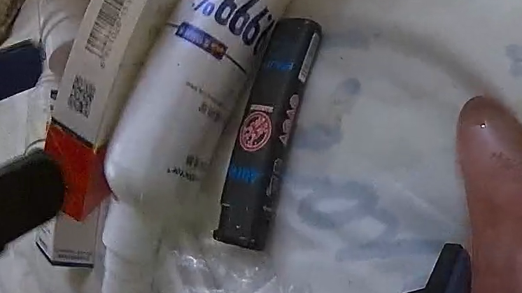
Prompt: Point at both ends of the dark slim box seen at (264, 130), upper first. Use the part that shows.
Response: (301, 16) and (241, 248)

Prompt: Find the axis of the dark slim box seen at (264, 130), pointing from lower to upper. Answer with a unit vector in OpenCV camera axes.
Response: (0.25, -0.96, 0.15)

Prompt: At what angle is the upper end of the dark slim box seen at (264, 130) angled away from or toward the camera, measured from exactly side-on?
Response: away from the camera by 11 degrees

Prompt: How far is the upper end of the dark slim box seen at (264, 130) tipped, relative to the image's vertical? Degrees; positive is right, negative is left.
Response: 15

